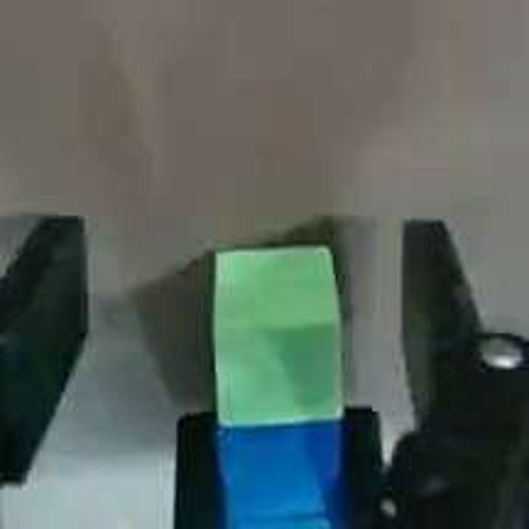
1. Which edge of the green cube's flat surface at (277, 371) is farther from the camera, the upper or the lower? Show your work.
Normal (right, down, forward): x=0.00, y=0.50, z=-0.86
Result: lower
